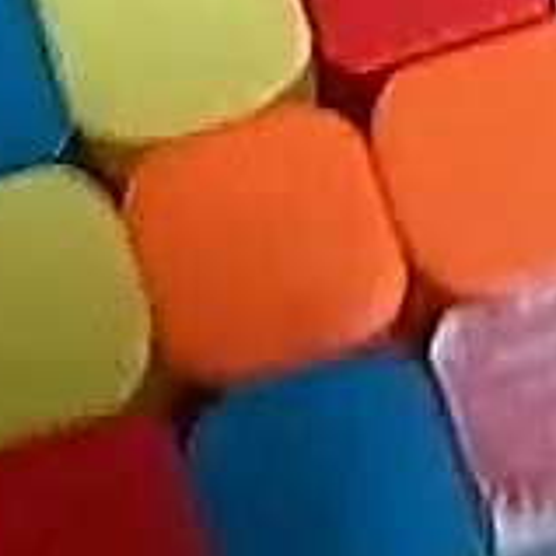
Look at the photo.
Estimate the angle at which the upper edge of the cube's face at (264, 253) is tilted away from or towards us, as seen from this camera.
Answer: Away from us by 13 degrees.
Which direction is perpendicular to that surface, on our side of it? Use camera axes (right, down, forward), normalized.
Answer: (-0.02, -0.22, -0.98)
